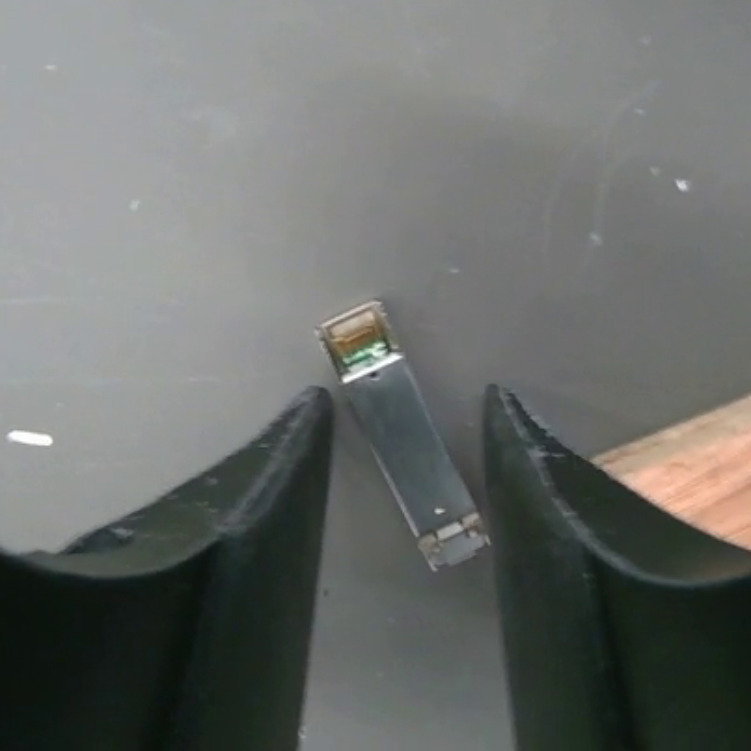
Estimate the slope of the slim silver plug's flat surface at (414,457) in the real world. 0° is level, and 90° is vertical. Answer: 1 degree.
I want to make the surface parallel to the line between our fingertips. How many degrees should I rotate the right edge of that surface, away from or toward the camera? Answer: Turn it toward the camera by 5 degrees.
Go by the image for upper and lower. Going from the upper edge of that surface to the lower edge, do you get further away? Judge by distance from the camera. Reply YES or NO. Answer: YES
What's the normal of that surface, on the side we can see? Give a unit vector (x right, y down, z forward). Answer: (0.03, 0.28, -0.96)
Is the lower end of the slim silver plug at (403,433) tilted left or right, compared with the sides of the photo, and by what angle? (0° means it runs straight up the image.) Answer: Right by 25 degrees.
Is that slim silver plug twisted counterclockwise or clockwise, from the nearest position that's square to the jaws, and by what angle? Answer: Counterclockwise by 29 degrees.
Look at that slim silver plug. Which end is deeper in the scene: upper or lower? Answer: The lower end.
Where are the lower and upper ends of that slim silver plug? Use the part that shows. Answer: (463,560) and (346,311)
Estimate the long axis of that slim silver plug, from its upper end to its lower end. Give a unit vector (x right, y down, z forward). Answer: (0.41, 0.87, 0.27)
